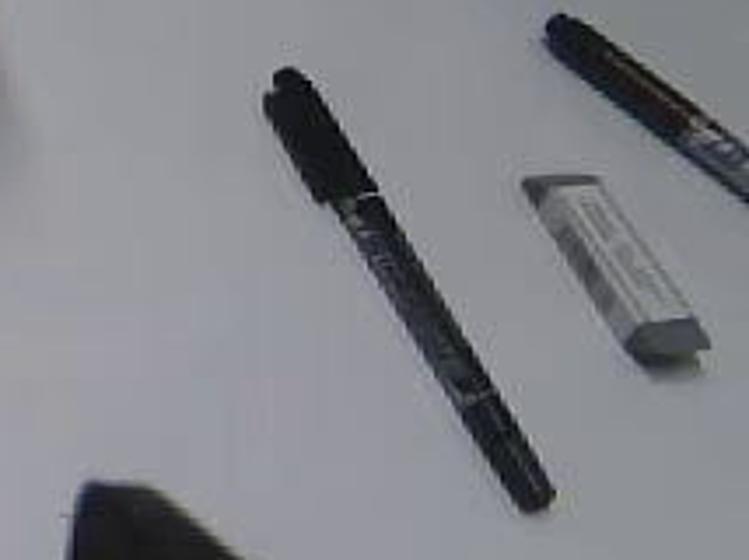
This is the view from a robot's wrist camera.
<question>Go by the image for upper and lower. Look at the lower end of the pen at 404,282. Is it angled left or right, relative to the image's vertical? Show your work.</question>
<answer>Ends: lower 545,508; upper 274,73
Result: Right.</answer>
